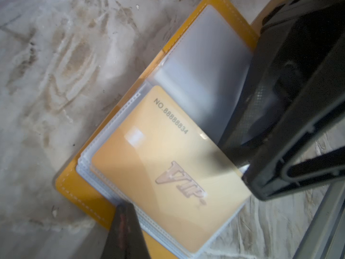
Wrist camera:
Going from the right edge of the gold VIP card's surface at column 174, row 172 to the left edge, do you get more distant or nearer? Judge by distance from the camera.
Nearer.
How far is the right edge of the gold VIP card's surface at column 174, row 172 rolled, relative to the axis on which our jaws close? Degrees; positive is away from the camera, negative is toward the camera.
1
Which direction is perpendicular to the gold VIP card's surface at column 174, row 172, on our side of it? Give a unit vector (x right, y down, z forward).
x=0.32, y=0.13, z=-0.94
